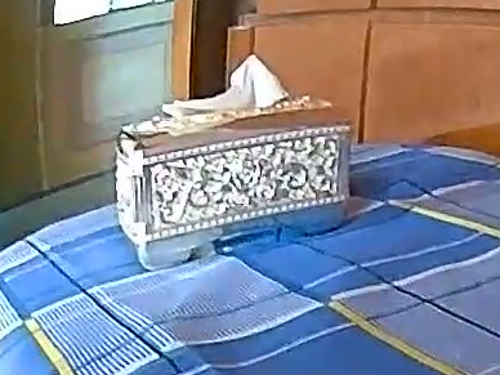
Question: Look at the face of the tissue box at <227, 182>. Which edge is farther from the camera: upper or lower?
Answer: lower

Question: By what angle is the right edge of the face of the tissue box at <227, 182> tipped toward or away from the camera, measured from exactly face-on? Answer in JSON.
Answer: {"direction": "away", "degrees": 14}

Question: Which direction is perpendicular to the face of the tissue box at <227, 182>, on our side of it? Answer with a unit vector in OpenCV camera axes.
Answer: (0.27, 0.20, -0.94)

